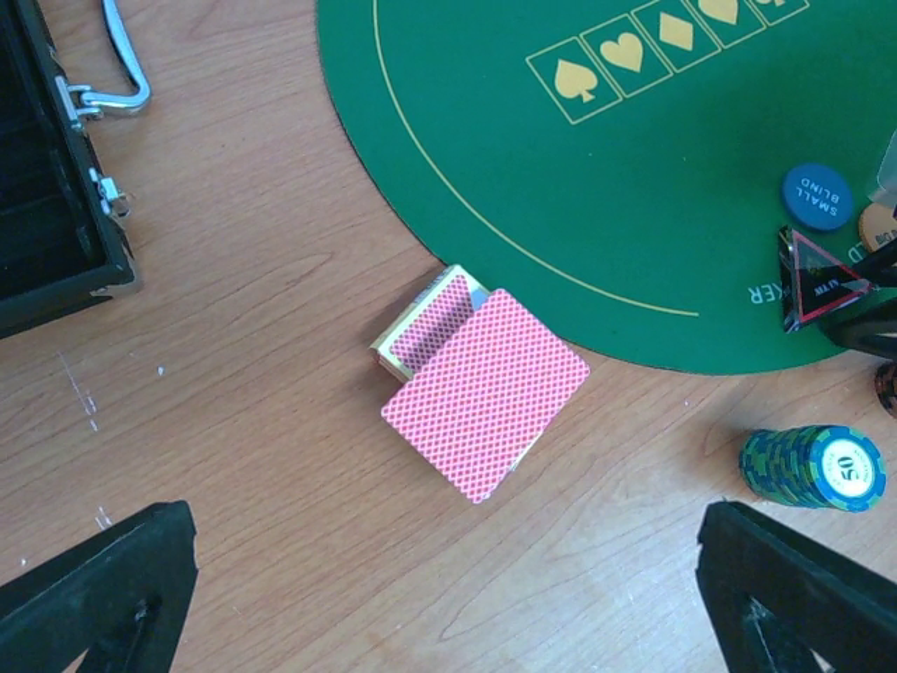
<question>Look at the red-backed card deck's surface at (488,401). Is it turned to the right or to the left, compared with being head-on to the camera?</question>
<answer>Right</answer>
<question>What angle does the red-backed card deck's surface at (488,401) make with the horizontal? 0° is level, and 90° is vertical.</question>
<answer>2°</answer>
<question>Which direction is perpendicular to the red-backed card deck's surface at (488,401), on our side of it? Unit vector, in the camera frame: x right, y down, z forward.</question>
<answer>[0.17, -0.22, -0.96]</answer>
